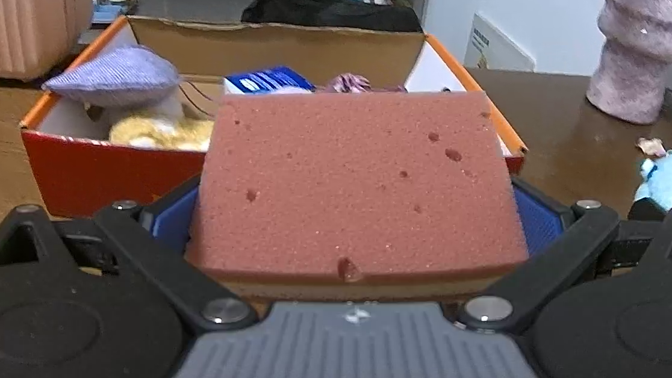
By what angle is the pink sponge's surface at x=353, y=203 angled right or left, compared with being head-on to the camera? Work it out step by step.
Normal (right, down, forward): x=0.03, y=-0.56, z=-0.83
Result: 4 deg right
